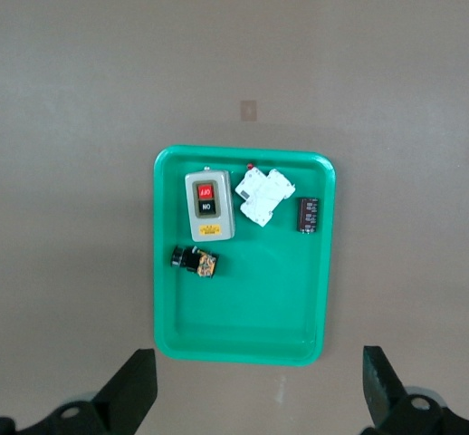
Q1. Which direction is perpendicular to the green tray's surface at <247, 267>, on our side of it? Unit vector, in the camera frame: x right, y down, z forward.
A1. (-0.15, 0.17, -0.97)

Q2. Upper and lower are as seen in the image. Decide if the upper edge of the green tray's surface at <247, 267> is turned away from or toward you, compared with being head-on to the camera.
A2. toward

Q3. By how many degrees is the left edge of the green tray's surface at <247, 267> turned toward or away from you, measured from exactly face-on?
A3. 7 deg away

